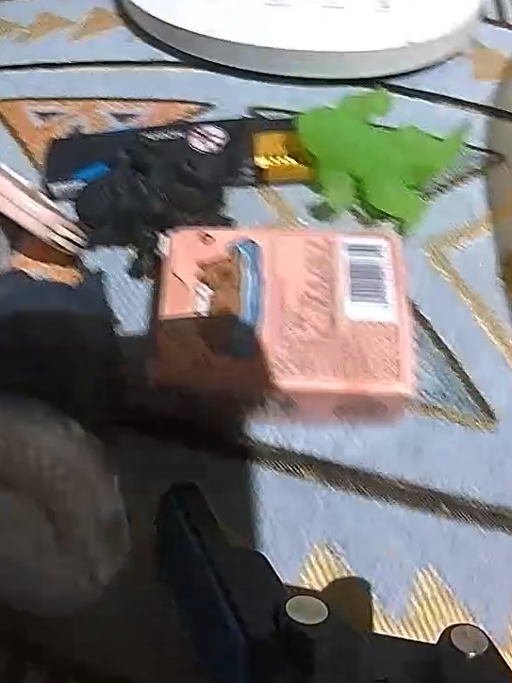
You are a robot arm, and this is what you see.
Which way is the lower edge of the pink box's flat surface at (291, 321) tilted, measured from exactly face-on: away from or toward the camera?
toward

